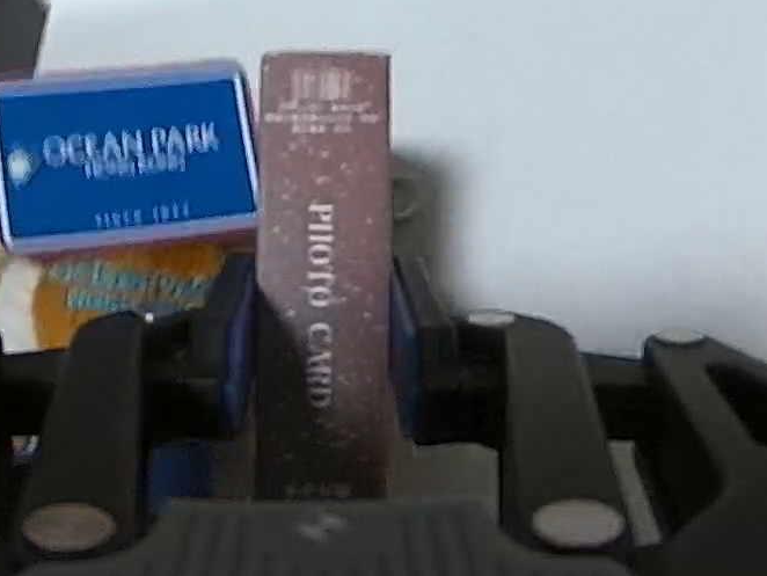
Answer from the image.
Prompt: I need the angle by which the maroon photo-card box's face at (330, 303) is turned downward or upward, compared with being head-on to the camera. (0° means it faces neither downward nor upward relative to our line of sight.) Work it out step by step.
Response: Normal (right, down, forward): [0.08, -0.03, -1.00]
Result: 1 deg up

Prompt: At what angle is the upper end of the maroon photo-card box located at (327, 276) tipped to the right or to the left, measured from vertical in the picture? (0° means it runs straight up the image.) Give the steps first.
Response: Ends: upper (323, 51); lower (331, 500)
Result: 1 deg left

